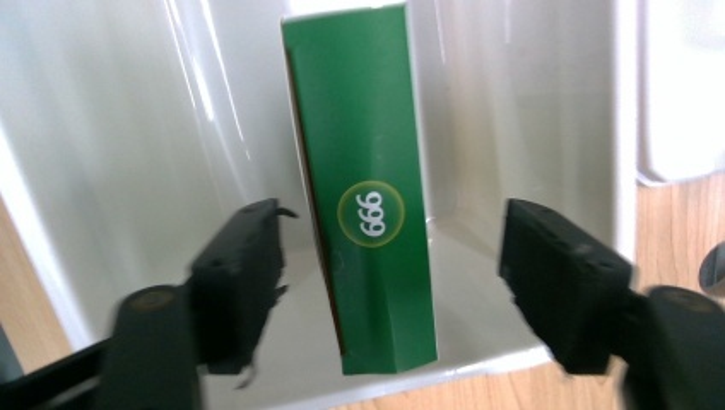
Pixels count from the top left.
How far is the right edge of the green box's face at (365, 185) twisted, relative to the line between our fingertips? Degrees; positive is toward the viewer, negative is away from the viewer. -2
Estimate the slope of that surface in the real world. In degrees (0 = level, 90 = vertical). 5°
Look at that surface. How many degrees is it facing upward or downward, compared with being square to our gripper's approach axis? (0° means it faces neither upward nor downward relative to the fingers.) 3° down
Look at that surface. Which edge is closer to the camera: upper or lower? Upper
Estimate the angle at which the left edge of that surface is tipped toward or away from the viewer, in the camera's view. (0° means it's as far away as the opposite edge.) 3° toward
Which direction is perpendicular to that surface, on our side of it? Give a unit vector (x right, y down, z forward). (0.04, 0.35, -0.94)
